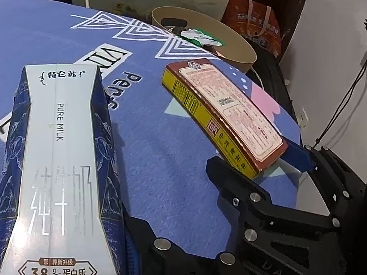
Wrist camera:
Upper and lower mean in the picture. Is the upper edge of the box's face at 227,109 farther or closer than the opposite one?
Farther

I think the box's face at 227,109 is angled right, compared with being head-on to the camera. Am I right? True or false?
True

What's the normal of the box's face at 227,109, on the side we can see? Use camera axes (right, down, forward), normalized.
[0.33, -0.62, -0.71]

